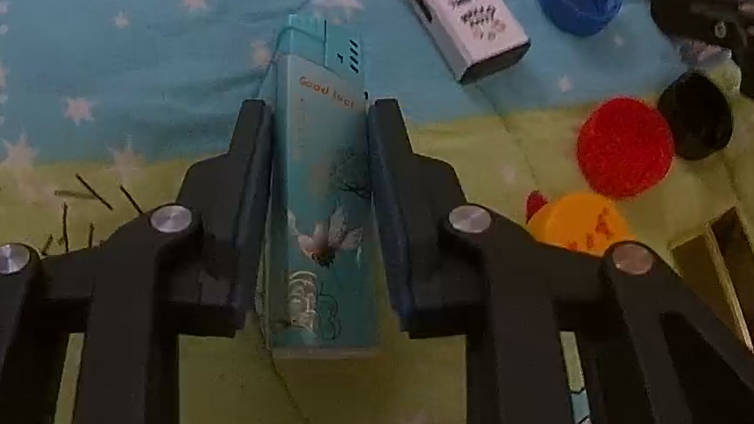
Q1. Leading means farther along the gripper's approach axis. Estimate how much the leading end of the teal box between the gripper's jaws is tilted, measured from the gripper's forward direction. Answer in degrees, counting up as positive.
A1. 38

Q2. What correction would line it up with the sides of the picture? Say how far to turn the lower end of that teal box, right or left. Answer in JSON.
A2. {"turn": "left", "degrees": 1}

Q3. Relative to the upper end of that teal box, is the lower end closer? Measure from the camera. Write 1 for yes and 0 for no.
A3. 1

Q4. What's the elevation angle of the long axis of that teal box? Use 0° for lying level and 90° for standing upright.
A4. 3°

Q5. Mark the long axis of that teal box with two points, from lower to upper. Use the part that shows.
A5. (x=320, y=356) and (x=313, y=14)

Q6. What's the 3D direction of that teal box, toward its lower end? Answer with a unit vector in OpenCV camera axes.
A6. (0.07, 0.98, -0.21)

